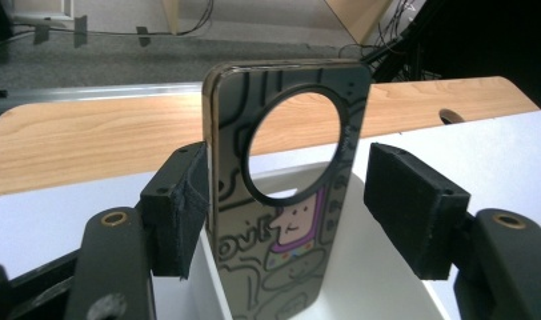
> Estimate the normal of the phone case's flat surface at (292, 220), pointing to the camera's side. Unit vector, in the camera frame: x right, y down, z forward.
(0.54, 0.43, -0.72)
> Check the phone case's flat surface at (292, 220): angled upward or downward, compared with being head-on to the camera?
downward
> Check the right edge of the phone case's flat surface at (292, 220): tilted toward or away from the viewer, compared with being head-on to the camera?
away from the viewer
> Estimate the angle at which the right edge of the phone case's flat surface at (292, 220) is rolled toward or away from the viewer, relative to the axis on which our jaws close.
30° away from the viewer
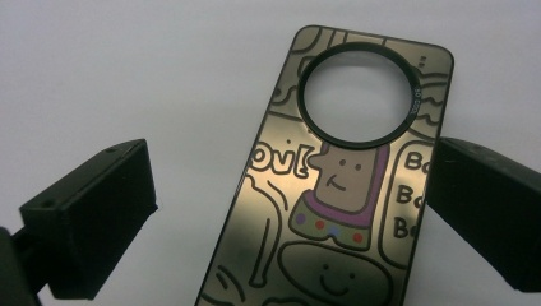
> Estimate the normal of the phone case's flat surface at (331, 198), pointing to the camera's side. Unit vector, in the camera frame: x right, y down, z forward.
(-0.17, -0.29, -0.94)
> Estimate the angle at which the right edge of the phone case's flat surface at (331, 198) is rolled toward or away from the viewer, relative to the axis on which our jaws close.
10° toward the viewer
